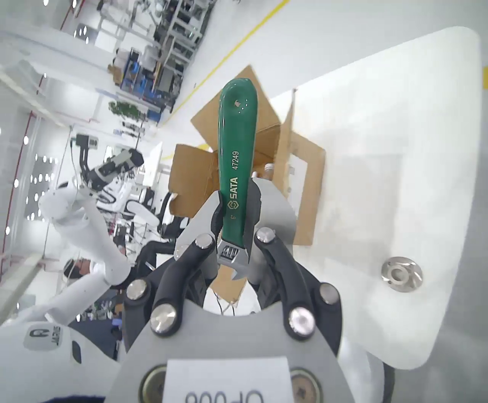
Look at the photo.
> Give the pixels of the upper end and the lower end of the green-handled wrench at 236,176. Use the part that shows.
241,78 and 230,268
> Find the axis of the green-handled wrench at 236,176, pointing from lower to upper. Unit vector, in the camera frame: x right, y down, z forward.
[0.08, -0.86, -0.50]
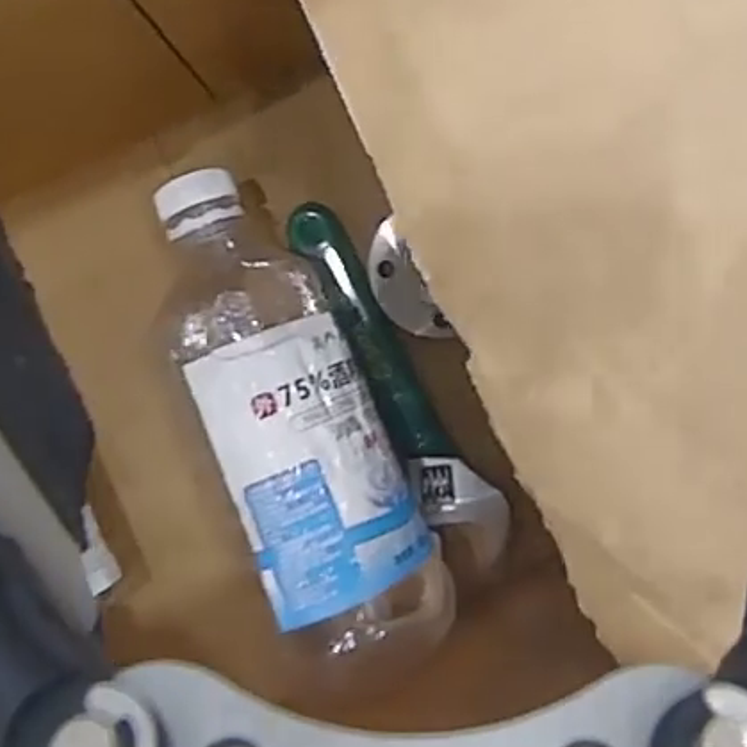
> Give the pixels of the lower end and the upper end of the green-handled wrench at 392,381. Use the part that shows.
489,572 and 303,204
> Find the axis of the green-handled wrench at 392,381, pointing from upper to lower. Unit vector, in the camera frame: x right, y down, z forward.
[0.46, 0.89, 0.00]
